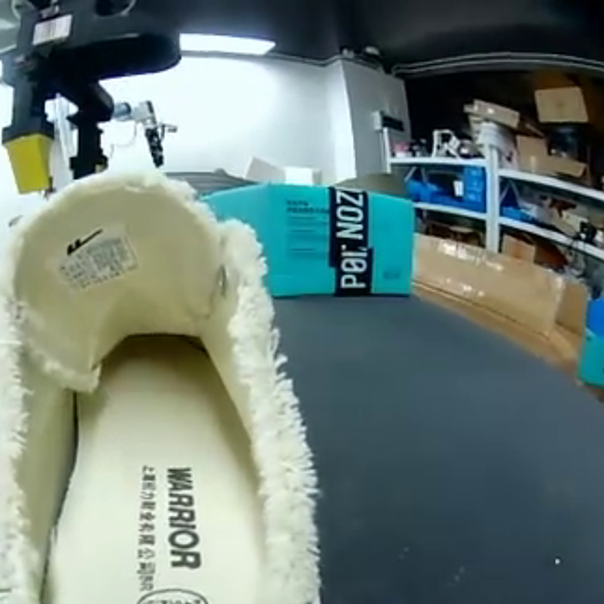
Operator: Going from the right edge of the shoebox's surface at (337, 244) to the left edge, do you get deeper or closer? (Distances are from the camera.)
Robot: Closer
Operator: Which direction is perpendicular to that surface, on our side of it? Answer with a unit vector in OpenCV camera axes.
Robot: [0.45, 0.23, -0.86]
